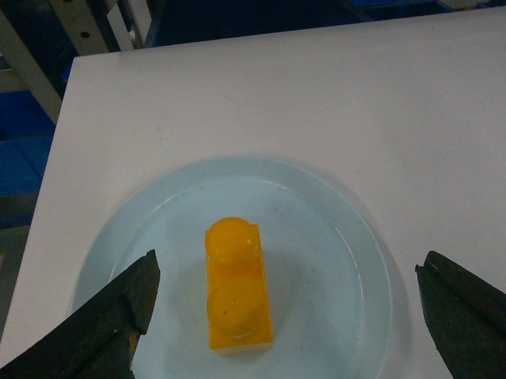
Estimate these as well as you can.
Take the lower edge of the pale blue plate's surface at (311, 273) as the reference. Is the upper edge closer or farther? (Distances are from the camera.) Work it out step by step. Normal (right, down, forward): [-0.04, -0.56, -0.82]
Result: farther
